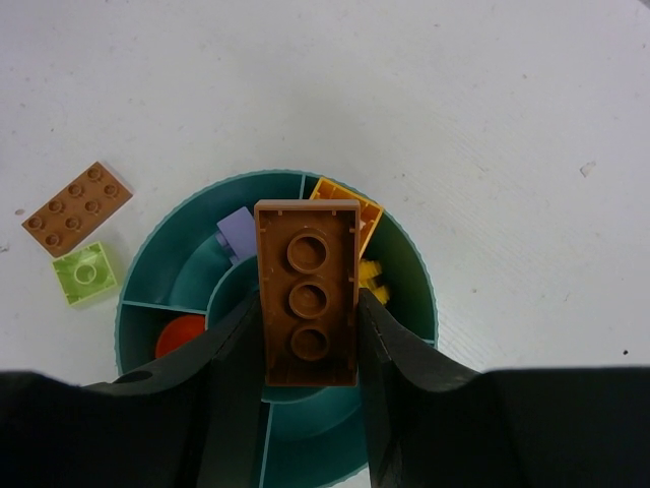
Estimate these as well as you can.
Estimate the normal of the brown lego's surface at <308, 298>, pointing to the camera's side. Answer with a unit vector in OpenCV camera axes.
(0.02, 0.23, -0.97)
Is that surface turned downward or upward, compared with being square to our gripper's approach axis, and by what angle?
Up by 36 degrees
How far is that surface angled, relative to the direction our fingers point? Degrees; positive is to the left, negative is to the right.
-2
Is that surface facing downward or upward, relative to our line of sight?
Down
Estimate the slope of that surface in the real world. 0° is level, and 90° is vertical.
24 degrees
